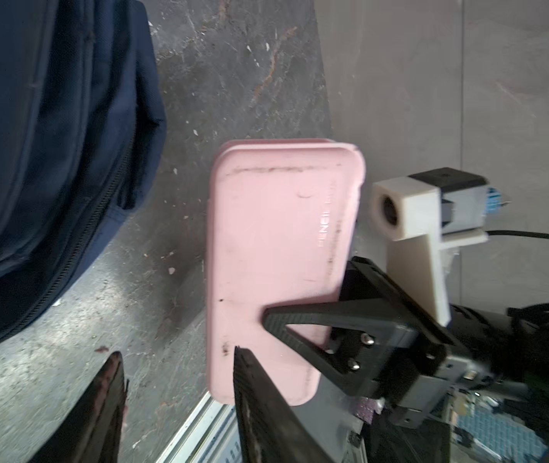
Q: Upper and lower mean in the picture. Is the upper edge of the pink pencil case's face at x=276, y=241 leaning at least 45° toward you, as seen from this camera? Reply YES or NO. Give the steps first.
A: Normal (right, down, forward): [0.23, 0.35, -0.91]
Result: NO
